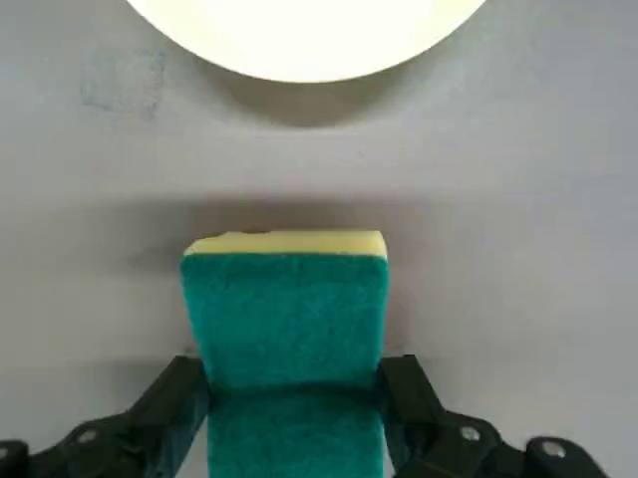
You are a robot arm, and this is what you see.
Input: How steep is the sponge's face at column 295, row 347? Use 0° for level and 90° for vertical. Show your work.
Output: Normal (right, down, forward): [0.02, 0.22, -0.97]
Up: [0.00, 0.21, -0.98]
Result: 1°
